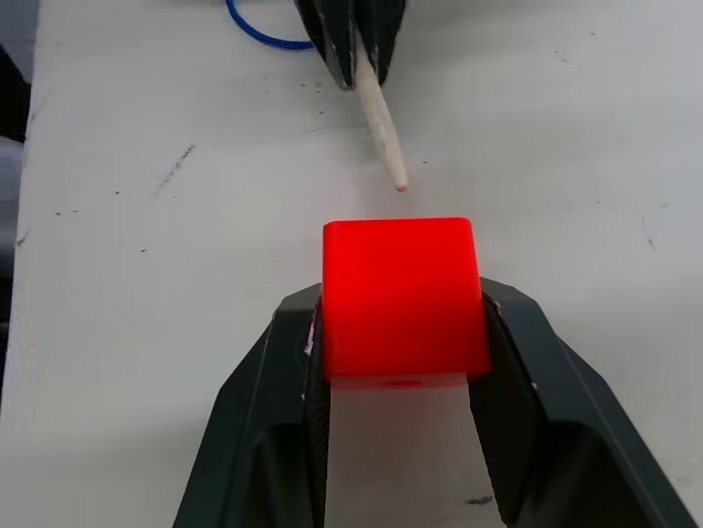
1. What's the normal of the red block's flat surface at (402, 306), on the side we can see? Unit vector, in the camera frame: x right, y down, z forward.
[-0.04, -0.35, -0.94]
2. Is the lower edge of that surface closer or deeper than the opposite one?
Closer
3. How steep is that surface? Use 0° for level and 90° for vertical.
5 degrees
